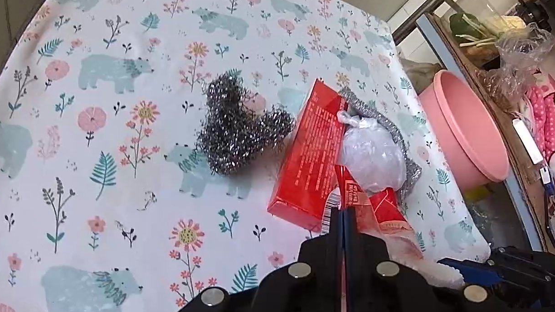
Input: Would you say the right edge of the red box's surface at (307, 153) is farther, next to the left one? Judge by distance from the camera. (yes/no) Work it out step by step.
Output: Normal (right, down, forward): x=0.40, y=-0.48, z=-0.78
Result: yes
